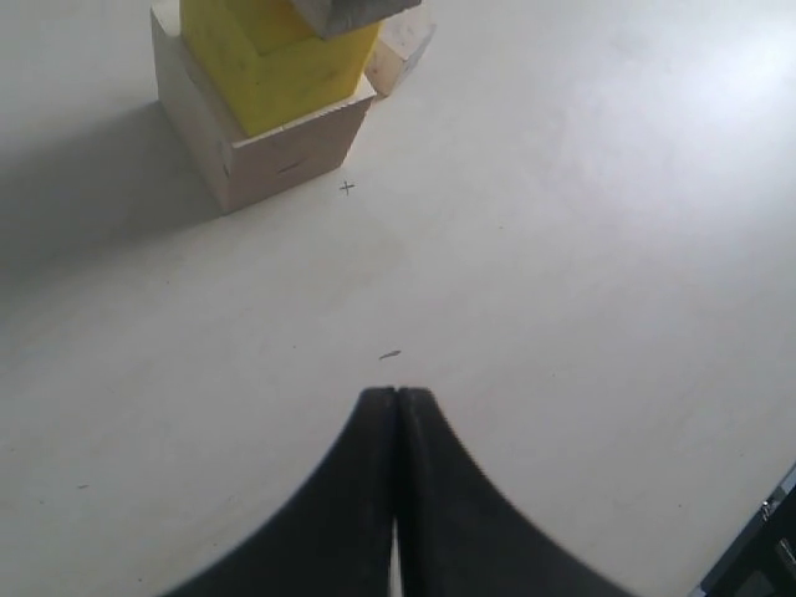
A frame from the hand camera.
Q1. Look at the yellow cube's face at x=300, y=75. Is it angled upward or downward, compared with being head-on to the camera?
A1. Downward.

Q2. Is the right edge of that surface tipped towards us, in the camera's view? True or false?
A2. False.

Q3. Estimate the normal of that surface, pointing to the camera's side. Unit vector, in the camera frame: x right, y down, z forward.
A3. x=0.52, y=0.85, z=-0.09

